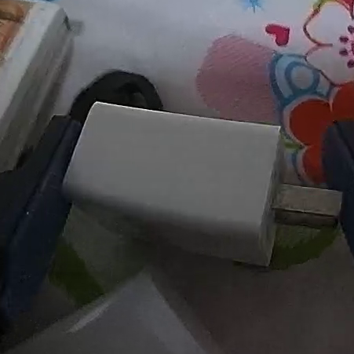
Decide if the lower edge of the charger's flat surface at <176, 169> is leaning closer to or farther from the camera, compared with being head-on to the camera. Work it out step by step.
Normal (right, down, forward): x=-0.17, y=-0.38, z=-0.91
Result: Closer.
